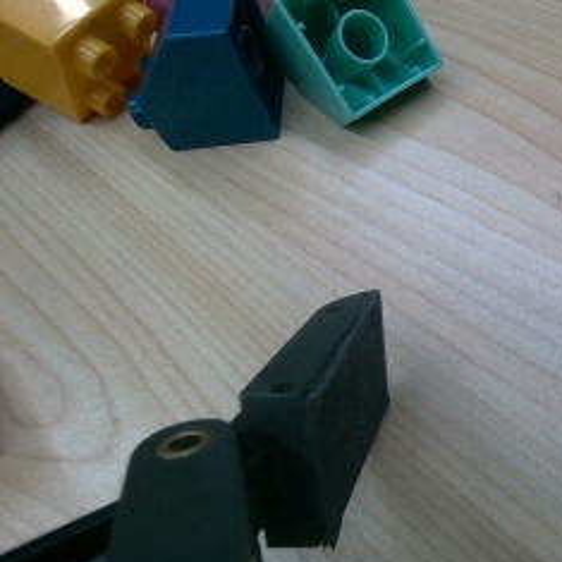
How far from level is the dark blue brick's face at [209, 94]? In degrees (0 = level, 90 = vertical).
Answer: 89°
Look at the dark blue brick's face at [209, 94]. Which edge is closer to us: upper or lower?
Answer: upper
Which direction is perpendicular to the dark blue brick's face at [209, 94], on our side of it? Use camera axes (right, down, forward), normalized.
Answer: [-0.06, 0.86, -0.51]
